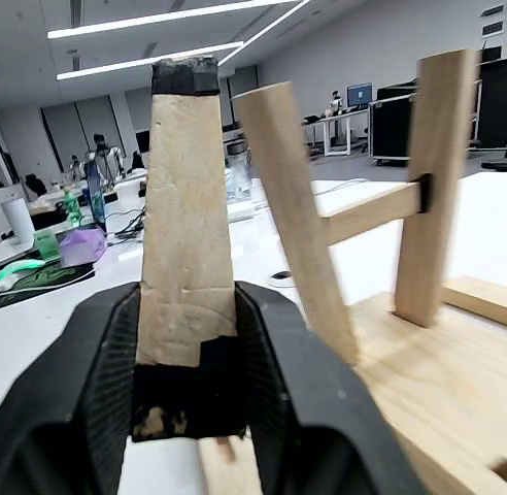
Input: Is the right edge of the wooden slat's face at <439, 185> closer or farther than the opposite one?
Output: Closer.
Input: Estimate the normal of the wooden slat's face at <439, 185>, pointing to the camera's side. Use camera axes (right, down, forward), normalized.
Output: (-0.75, 0.13, -0.65)
